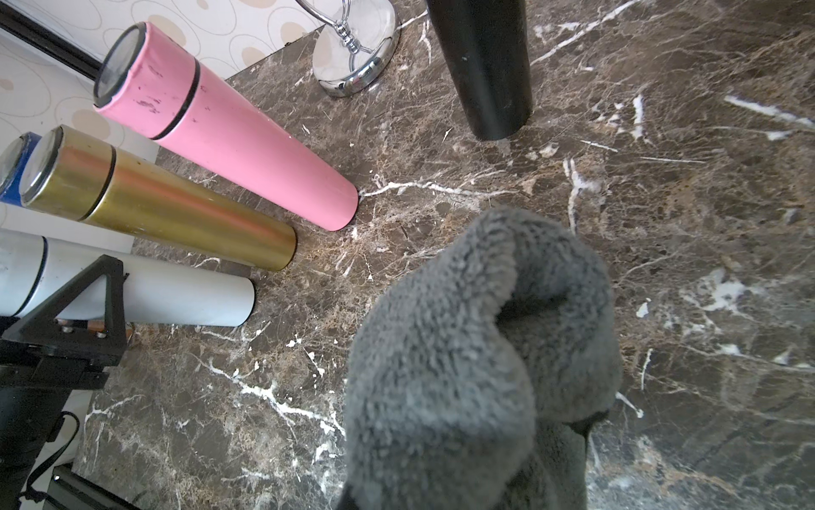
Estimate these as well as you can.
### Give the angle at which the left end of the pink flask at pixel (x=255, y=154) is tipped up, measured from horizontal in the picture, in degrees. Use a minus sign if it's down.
32

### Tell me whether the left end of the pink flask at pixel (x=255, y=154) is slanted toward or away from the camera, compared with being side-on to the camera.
toward

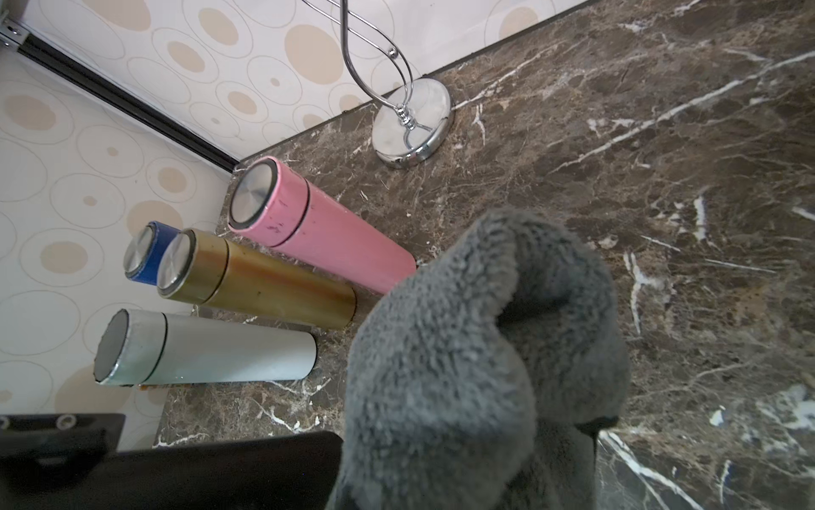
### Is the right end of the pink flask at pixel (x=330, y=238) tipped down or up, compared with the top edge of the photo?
down

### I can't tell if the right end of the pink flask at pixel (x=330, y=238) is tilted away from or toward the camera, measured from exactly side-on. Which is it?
away

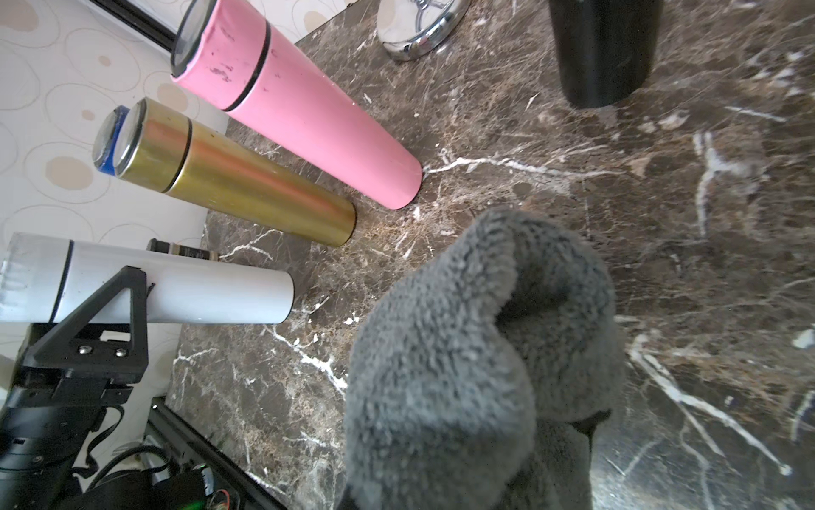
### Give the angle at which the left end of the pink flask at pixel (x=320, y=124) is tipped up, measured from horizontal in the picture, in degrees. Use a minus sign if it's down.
37

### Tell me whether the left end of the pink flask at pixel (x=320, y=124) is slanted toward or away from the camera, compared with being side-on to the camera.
toward

